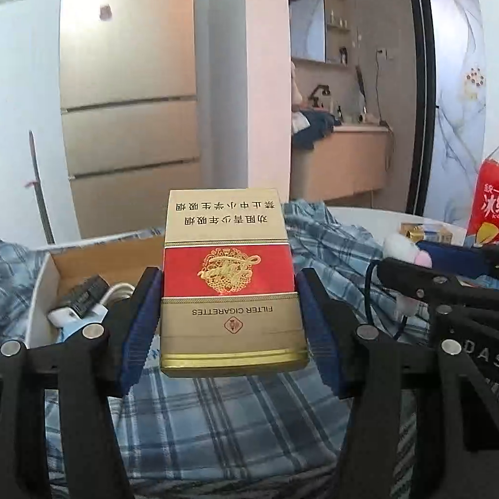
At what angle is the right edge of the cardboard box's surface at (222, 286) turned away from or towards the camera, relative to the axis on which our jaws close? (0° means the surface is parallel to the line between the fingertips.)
0°

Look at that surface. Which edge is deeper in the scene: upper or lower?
Upper

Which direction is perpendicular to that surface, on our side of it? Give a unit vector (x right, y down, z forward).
x=0.06, y=-0.49, z=-0.87

